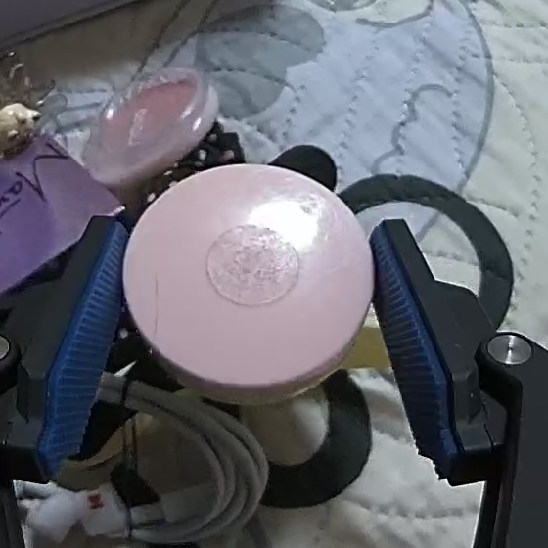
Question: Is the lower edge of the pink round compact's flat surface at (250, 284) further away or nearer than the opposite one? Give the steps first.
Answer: Normal (right, down, forward): [-0.04, -0.37, -0.93]
Result: nearer

